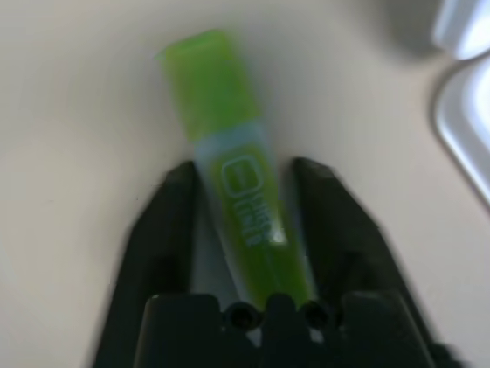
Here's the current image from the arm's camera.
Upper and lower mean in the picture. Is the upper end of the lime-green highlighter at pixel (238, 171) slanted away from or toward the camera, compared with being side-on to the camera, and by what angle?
away from the camera by 3°
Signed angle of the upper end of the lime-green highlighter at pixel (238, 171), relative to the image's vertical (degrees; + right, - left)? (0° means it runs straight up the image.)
-17
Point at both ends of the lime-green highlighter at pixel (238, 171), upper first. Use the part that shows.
(196, 35) and (281, 311)
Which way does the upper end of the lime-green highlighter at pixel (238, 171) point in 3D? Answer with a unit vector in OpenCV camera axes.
(-0.29, -0.96, 0.00)
